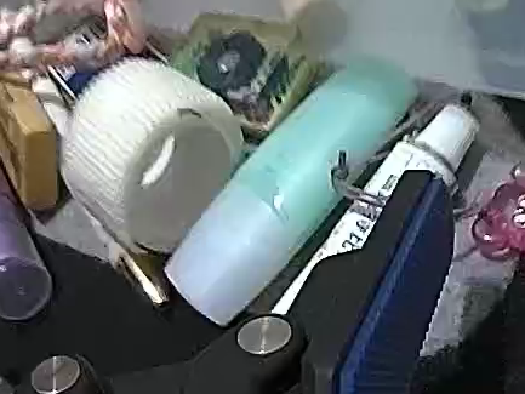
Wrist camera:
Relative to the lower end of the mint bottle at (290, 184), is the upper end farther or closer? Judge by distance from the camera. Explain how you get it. Ends: upper (396, 64); lower (188, 304)
Axis, lower to upper (right, down, forward): x=0.66, y=-0.74, z=0.13
Result: farther
